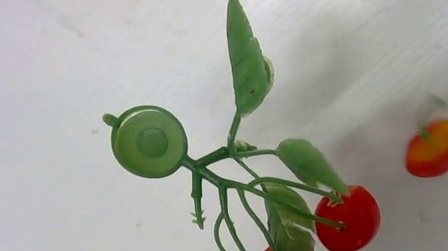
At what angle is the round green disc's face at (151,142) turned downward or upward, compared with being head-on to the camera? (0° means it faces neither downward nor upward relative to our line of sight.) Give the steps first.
Normal (right, down, forward): [0.02, 0.05, -1.00]
Result: down by 6°
